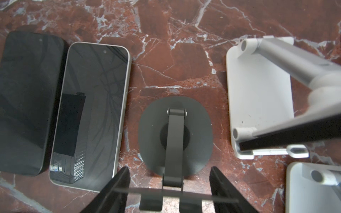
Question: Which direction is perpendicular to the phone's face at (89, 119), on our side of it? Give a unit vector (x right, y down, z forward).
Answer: [-0.03, -0.04, -1.00]

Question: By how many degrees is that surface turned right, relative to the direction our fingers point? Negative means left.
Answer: -2

